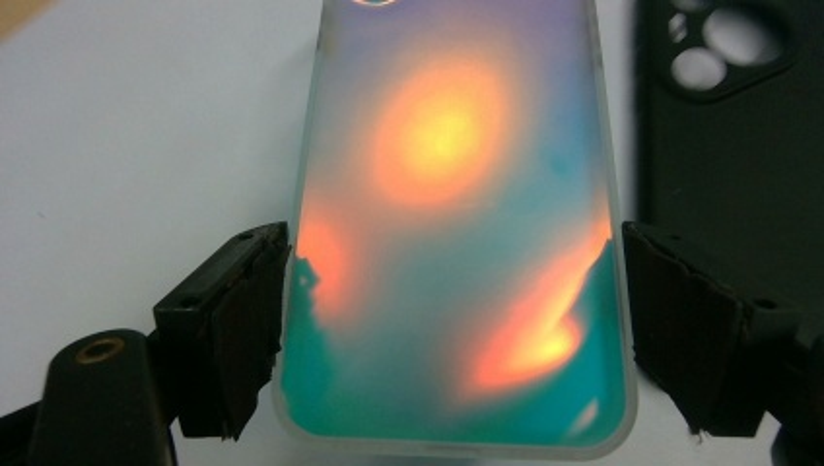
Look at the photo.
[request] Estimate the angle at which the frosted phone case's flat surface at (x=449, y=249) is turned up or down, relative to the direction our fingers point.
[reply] up by 33°
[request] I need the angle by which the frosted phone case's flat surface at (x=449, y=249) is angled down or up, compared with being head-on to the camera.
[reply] up by 13°
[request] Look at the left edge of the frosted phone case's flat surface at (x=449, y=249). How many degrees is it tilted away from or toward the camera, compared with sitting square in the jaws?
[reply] away by 5°
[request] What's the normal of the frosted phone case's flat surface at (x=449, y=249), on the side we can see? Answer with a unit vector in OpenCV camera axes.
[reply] (-0.08, -0.26, -0.96)
